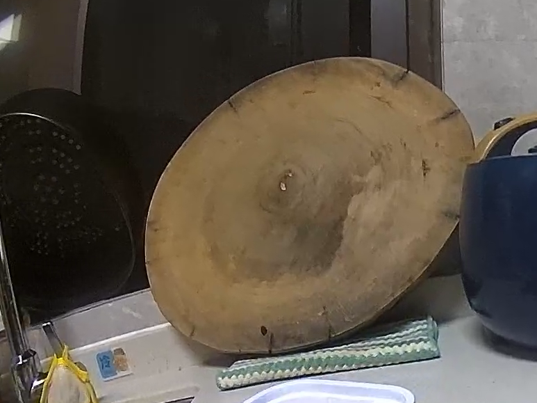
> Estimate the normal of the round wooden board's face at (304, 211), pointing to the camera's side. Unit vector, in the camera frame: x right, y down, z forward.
x=-0.35, y=-0.24, z=-0.91
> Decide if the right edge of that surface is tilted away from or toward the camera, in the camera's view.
toward
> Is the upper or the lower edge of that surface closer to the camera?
the lower edge
